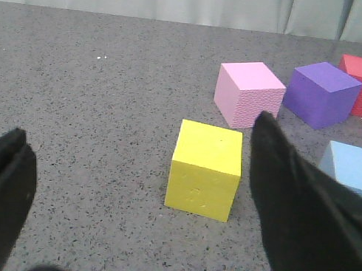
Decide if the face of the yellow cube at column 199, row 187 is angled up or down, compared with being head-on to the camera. down
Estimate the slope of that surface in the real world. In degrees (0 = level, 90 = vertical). 90°
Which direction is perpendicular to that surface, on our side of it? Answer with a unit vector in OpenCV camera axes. (-0.18, 0.63, -0.76)
